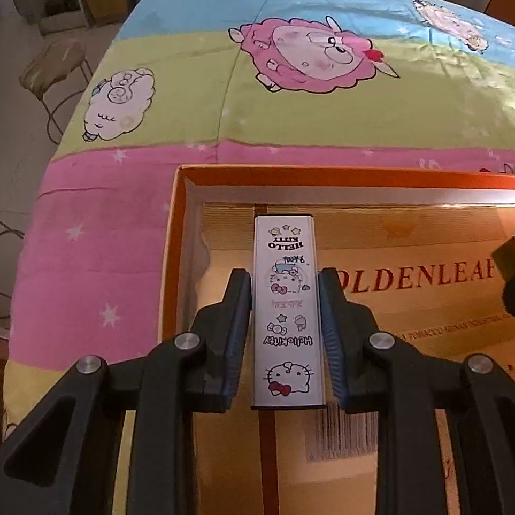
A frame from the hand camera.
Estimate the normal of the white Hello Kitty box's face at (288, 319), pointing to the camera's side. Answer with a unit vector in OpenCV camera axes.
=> (0.03, -0.41, -0.91)
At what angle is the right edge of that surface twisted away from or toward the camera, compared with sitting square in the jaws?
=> 5 degrees away
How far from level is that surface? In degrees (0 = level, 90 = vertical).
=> 4 degrees
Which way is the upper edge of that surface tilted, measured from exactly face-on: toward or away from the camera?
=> away
